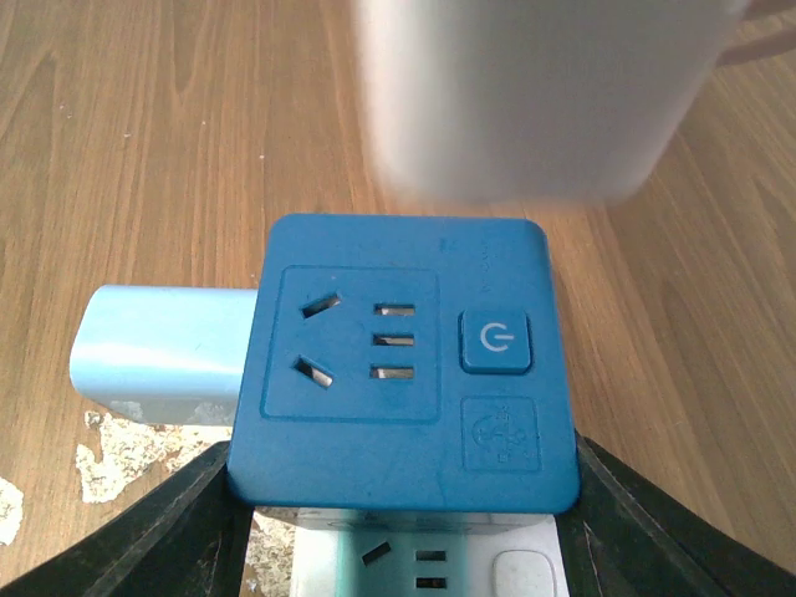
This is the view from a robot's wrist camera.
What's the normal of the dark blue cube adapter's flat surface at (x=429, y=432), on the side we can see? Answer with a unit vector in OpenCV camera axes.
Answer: [0.03, -0.44, -0.90]
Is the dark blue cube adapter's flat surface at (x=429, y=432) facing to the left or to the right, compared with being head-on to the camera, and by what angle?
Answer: right by 5°
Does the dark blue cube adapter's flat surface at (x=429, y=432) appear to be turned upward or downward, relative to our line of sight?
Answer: up
